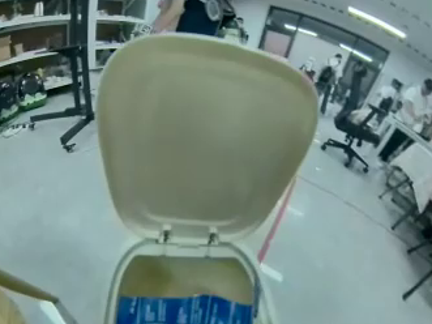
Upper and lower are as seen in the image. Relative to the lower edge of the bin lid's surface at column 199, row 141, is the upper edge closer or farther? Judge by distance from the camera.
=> closer
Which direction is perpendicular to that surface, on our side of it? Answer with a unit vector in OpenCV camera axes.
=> (0.07, 0.61, -0.79)
